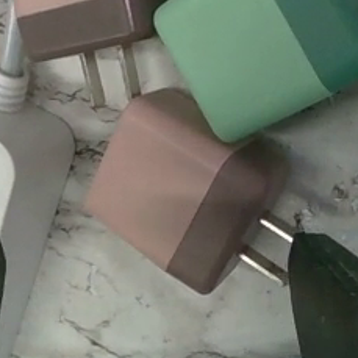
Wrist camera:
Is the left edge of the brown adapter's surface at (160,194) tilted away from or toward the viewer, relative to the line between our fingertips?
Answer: away from the viewer
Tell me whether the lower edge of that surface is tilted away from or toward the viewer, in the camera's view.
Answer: away from the viewer
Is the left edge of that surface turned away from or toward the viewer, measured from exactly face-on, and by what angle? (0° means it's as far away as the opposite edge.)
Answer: 31 degrees away from the viewer
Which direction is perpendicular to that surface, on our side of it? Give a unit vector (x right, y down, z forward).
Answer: x=-0.47, y=0.22, z=-0.85
